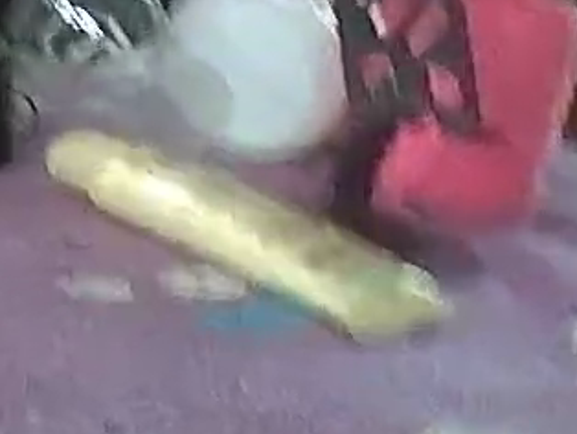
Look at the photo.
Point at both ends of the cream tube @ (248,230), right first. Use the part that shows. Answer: (437,332) and (50,145)
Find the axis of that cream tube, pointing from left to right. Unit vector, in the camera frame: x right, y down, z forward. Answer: (0.78, 0.39, -0.49)
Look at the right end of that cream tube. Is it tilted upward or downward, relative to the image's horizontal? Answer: down
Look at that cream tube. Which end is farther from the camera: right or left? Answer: left
